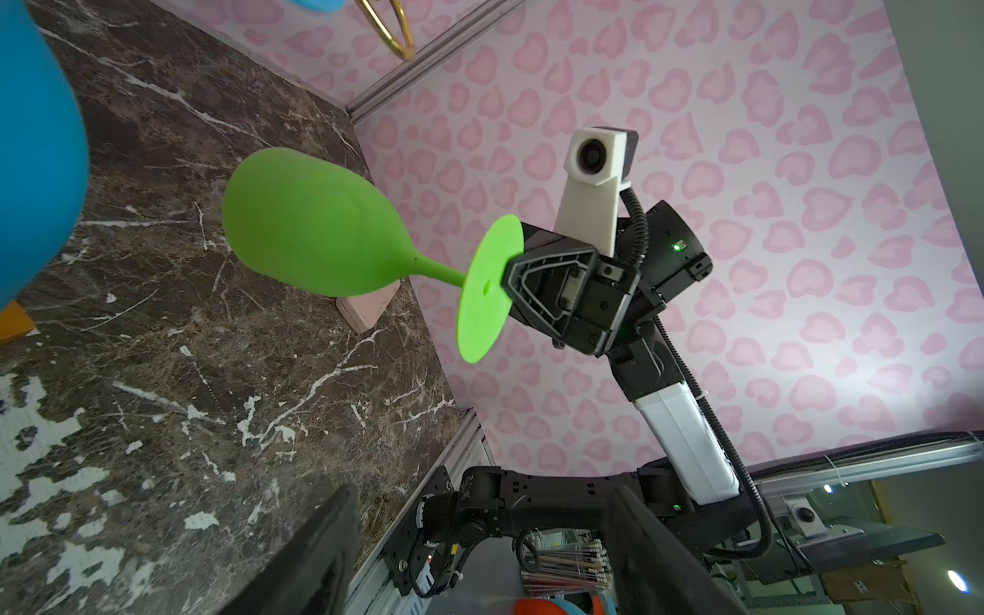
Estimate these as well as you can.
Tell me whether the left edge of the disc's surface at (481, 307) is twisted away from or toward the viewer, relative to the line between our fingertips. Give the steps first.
Normal (right, down, forward): [0.91, 0.24, -0.34]
Line between the fingertips: [1.00, 0.00, 0.03]
Result: toward

